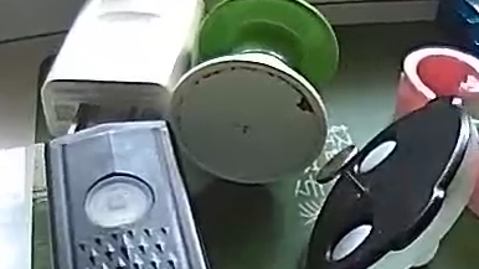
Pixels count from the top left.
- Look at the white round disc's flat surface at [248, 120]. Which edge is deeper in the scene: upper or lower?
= The lower edge
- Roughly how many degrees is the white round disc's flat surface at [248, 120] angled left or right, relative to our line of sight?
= Left by 11°
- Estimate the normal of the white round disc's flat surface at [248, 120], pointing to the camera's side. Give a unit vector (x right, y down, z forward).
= [-0.16, 0.62, -0.77]
